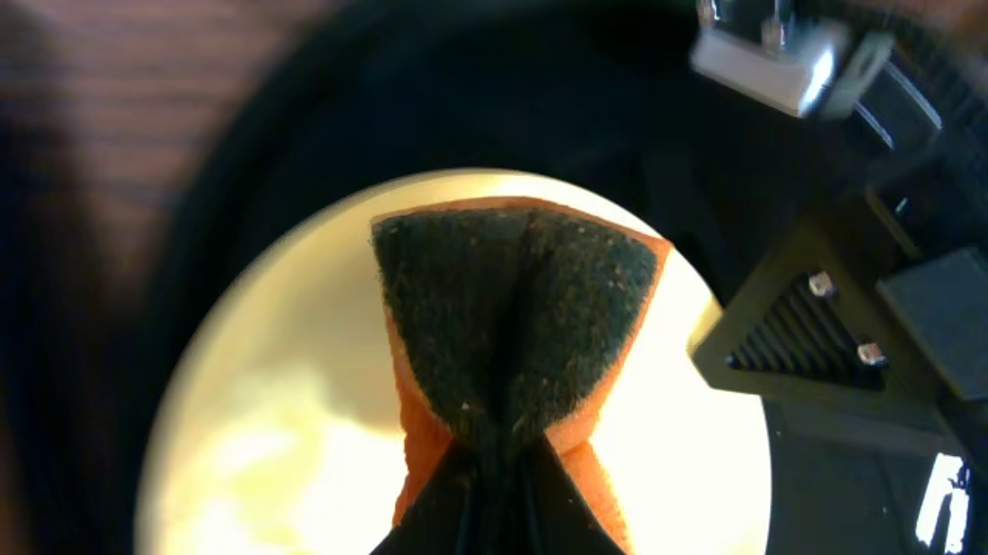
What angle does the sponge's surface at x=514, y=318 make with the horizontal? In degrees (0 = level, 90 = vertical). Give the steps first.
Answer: Normal (right, down, forward): [-0.05, -0.14, -0.99]
Up: [0.26, -0.17, -0.95]
Result: 18 degrees
